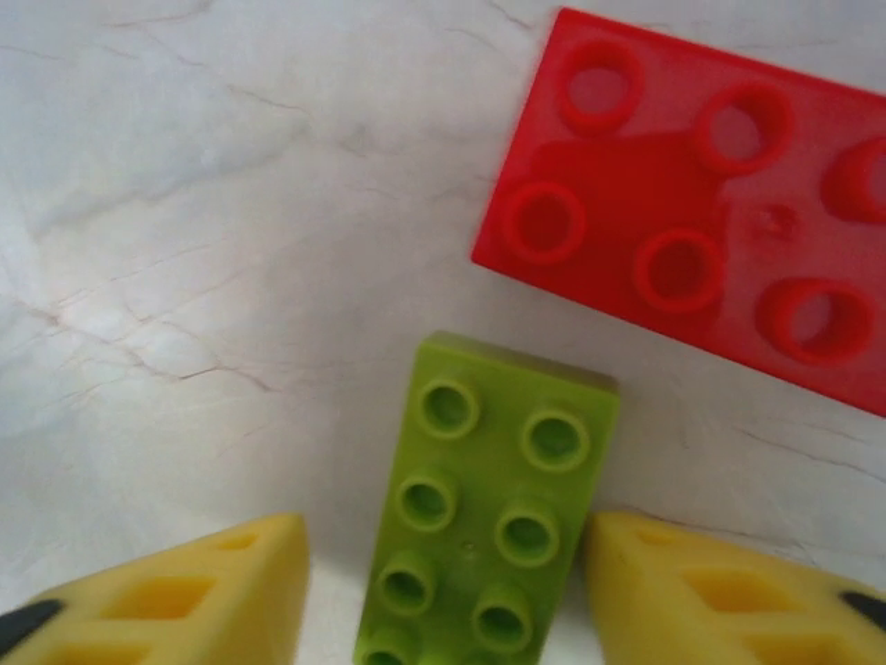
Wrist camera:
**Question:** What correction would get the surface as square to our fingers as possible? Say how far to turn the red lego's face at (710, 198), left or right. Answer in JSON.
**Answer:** {"turn": "right", "degrees": 15}

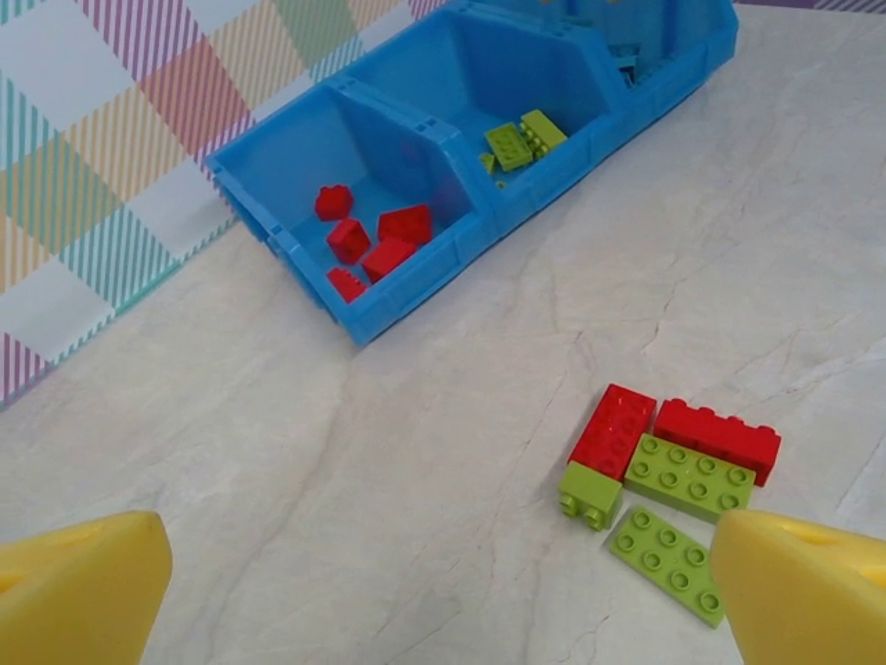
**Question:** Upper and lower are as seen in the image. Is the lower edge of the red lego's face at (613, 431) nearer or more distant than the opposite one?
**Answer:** nearer

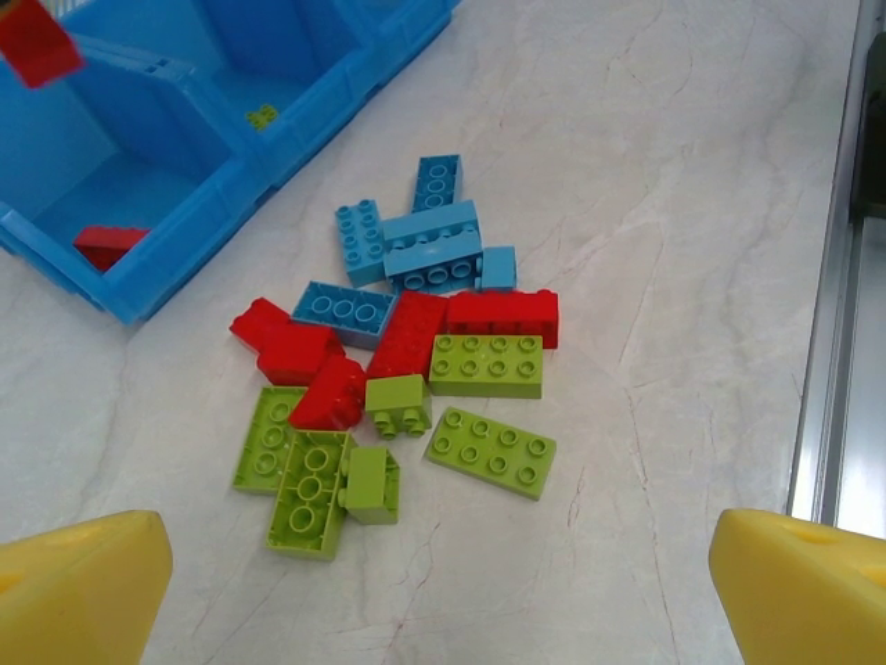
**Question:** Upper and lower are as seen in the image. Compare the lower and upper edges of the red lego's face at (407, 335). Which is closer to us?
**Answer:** lower

